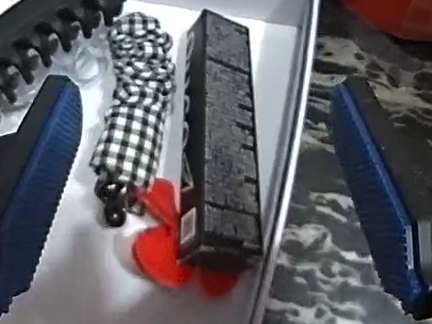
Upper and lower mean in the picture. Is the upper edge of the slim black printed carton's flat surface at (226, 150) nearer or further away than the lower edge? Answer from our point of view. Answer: further away
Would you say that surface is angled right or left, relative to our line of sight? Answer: right
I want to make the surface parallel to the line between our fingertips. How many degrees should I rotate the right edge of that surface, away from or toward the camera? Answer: turn it 31 degrees toward the camera
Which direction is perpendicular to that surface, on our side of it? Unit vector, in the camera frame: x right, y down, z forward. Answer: [0.53, -0.46, -0.71]
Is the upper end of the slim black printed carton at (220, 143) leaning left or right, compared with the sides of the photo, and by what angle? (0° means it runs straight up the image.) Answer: 1 degree left
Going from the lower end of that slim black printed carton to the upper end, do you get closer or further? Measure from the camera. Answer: further
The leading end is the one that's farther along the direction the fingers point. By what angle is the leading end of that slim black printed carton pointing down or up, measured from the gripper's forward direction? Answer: 20 degrees up
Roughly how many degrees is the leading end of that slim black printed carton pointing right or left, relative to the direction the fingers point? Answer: 0 degrees
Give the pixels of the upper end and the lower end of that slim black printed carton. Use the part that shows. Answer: (217, 10) and (222, 274)
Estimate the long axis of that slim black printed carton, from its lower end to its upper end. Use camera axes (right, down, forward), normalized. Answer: [-0.01, -0.85, 0.53]
